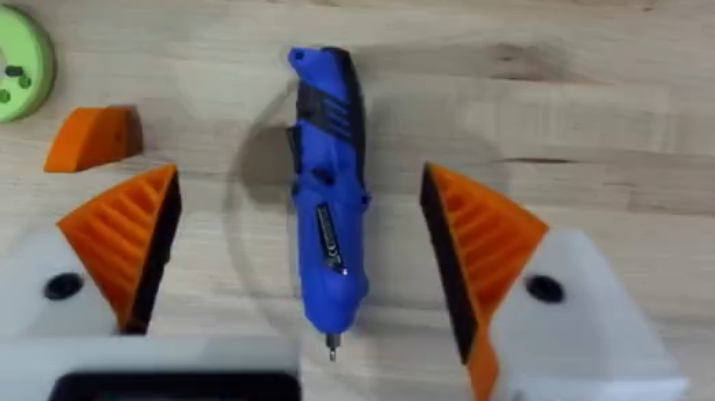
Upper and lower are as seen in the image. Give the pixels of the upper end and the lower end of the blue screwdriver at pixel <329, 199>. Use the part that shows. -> <327, 47> and <331, 360>
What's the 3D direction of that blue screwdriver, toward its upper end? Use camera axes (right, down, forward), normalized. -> (-0.01, -0.99, -0.12)
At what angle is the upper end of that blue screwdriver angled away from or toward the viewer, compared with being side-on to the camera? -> Toward by 8°
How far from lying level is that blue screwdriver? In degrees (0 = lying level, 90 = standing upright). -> 4°
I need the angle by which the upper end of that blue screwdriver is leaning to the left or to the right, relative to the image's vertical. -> Left by 1°
